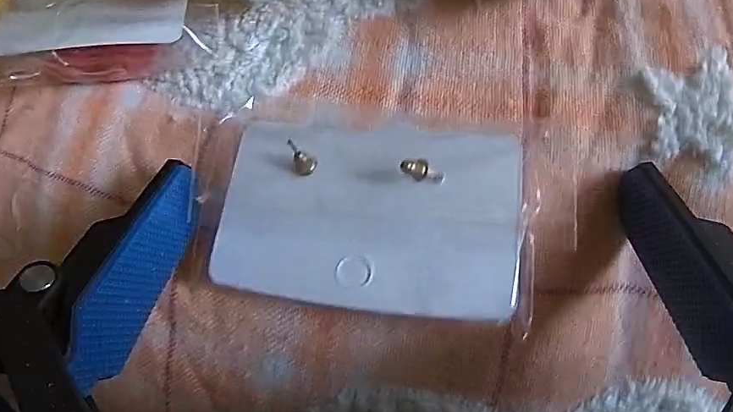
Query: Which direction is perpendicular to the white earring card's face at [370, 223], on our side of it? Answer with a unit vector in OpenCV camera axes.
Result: (-0.15, -0.30, -0.94)
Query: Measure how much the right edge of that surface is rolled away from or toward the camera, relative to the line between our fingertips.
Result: Toward by 5°.
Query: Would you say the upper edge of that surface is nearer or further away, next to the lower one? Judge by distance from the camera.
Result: Further away.
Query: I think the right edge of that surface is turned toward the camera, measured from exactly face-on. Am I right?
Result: Yes.
